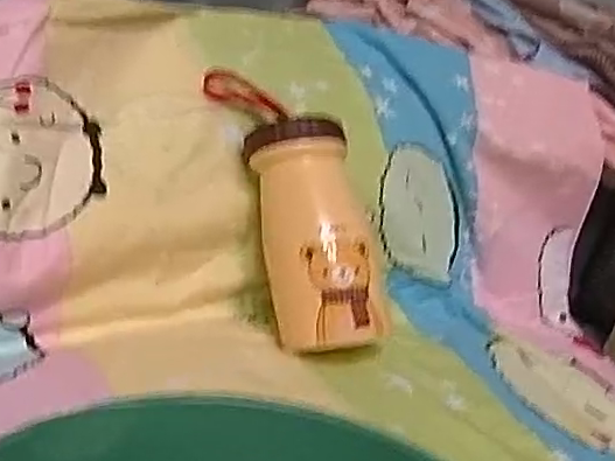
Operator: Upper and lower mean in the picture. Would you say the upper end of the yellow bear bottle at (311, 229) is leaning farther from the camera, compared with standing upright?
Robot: Yes.
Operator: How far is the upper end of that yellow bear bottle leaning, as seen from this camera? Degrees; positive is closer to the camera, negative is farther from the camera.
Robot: -15
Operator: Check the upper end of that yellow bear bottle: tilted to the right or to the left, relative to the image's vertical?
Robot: Left.
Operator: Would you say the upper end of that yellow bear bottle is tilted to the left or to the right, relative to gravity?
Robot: Left.
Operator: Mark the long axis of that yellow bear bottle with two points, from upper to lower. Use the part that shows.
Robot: (286, 106) and (330, 353)
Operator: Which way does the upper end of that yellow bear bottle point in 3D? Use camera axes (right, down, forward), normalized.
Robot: [-0.14, -0.96, 0.25]
